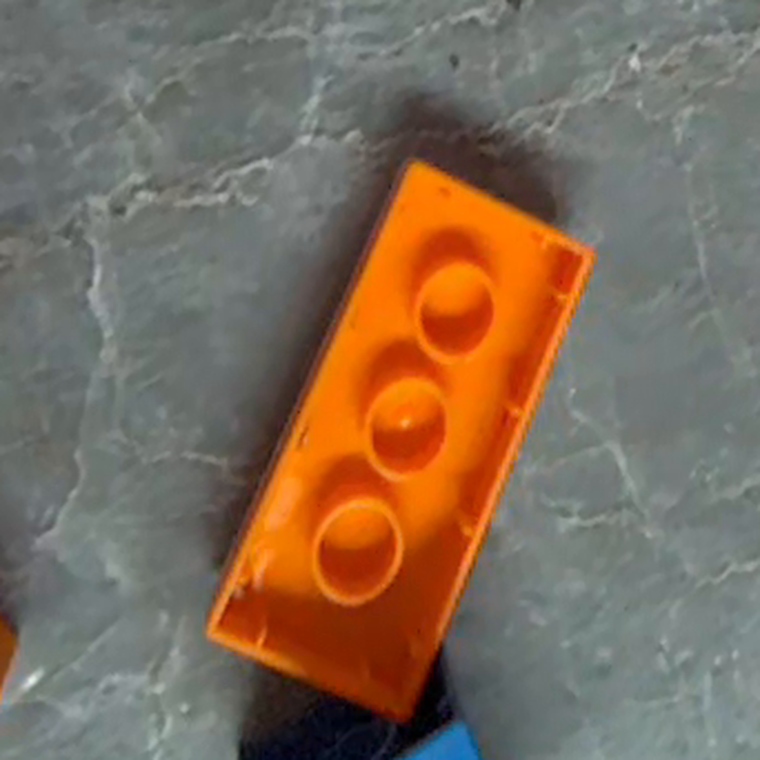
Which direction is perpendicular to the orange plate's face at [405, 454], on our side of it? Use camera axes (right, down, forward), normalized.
[0.04, 0.14, -0.99]
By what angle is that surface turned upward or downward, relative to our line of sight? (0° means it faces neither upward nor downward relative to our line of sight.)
down by 10°
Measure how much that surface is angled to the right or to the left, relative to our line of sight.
right by 3°
